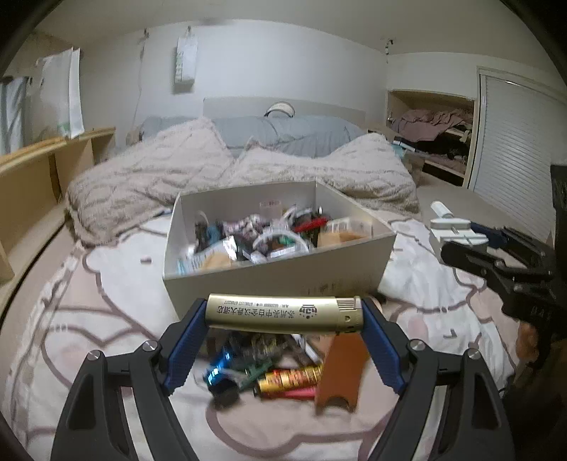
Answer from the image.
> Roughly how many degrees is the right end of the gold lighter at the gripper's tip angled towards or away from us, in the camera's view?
towards by 3 deg
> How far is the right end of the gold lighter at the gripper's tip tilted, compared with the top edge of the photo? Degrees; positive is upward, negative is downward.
-2
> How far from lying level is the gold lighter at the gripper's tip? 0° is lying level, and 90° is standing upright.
3 deg
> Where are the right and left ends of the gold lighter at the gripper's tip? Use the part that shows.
(x=362, y=315) and (x=206, y=309)
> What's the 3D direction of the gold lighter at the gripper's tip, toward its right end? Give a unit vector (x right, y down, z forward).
x=1.00, y=0.02, z=-0.06
